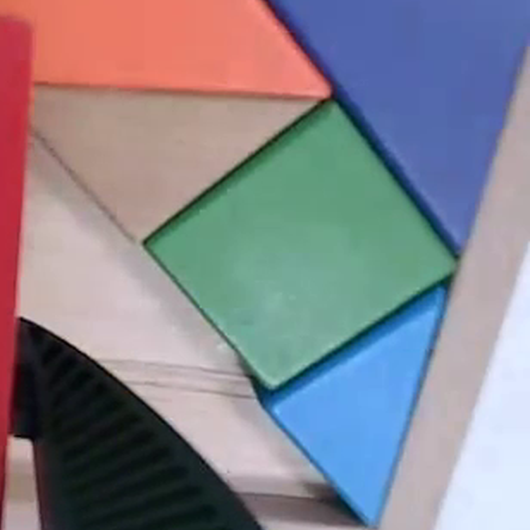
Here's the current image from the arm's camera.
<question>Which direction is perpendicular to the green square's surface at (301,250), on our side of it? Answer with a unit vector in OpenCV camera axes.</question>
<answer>[0.28, 0.38, -0.88]</answer>
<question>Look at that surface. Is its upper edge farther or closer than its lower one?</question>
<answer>closer</answer>
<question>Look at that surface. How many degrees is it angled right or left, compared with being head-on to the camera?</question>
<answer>20° right</answer>
